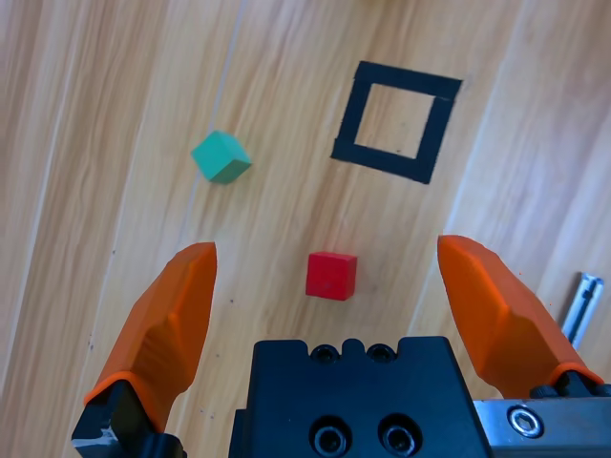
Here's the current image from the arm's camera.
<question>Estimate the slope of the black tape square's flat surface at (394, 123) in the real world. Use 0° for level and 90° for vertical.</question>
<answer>0°.</answer>
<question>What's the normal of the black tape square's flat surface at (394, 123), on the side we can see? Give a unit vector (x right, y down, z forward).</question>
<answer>(-0.34, 0.01, -0.94)</answer>
